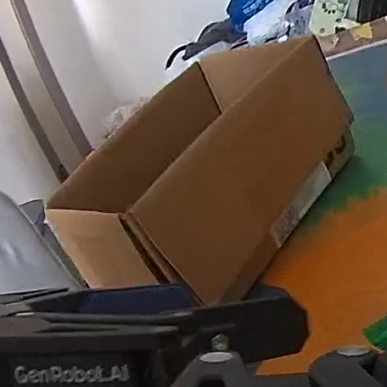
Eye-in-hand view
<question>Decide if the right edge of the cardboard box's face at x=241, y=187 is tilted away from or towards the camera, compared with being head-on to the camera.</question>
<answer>away from the camera</answer>
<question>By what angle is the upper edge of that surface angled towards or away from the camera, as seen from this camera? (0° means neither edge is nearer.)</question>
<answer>away from the camera by 6 degrees</answer>
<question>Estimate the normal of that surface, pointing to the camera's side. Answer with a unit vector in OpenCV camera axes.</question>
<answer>(0.50, -0.09, -0.86)</answer>
